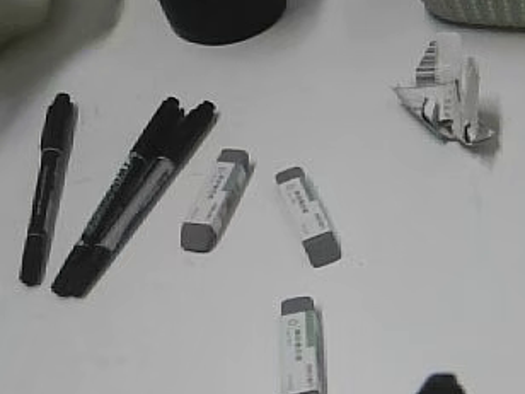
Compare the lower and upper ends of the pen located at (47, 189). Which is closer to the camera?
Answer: lower
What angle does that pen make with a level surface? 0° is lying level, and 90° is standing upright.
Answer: 2 deg
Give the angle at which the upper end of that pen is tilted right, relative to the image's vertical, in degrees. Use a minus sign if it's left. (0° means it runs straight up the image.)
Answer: 10
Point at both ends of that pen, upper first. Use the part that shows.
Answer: (64, 94) and (29, 285)
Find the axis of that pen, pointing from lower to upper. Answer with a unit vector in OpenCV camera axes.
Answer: (0.00, -0.75, 0.66)
